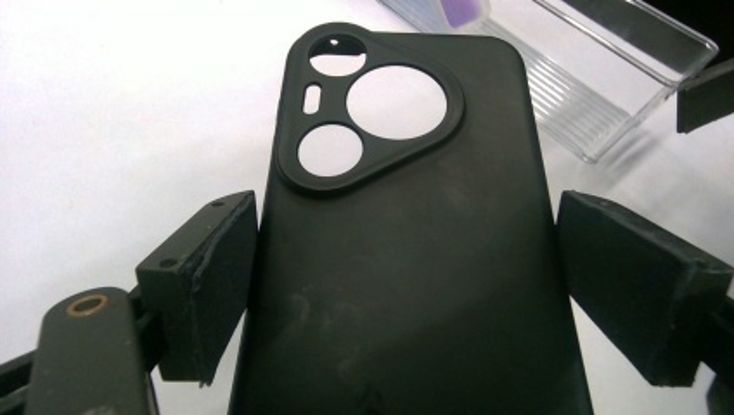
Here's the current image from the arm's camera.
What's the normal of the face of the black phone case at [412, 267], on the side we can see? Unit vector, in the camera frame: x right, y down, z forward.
[-0.02, -0.36, -0.93]
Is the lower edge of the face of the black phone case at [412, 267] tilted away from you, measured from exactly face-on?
no
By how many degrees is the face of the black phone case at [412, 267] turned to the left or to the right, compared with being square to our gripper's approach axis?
to the left by 1 deg
